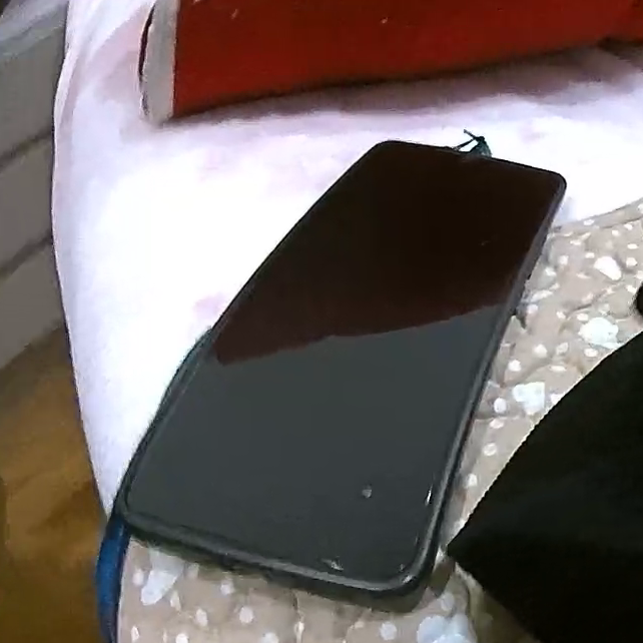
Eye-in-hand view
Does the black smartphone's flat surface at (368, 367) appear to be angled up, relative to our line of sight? Yes.
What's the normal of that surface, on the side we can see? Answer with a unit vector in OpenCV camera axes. (-0.12, -0.75, -0.65)
